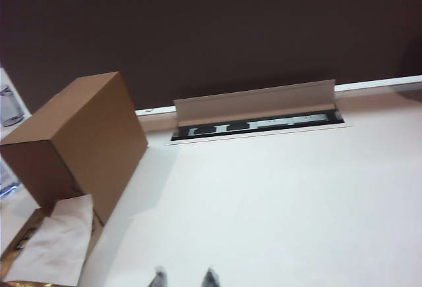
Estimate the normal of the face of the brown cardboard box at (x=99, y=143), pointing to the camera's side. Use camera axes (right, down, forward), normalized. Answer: [0.96, -0.10, -0.24]
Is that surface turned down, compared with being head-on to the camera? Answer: no
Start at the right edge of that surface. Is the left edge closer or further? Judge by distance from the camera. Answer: closer
